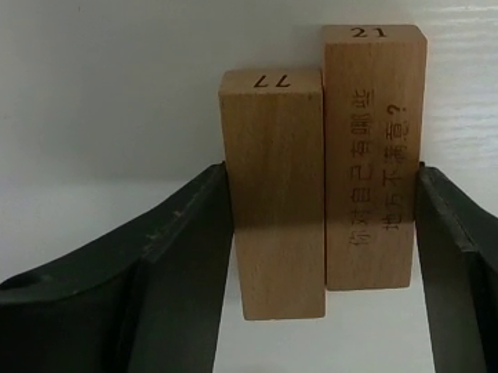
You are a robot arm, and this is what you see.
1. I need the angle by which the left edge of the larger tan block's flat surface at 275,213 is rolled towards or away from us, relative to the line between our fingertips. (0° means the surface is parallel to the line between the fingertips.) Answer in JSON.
{"direction": "towards", "degrees": 3}
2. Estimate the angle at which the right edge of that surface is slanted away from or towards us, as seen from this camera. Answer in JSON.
{"direction": "towards", "degrees": 4}
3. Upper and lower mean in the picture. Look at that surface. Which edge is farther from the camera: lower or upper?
The lower edge
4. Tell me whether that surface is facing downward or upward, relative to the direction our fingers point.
Up
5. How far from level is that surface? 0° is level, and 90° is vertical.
1°
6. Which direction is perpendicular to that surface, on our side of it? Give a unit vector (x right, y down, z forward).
(-0.10, 0.54, -0.84)
